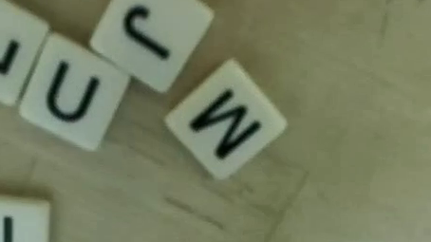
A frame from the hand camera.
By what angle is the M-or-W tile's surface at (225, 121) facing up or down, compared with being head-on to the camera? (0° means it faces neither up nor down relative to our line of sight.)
Down by 14 degrees

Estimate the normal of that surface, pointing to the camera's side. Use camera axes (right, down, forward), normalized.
(0.02, 0.24, -0.97)

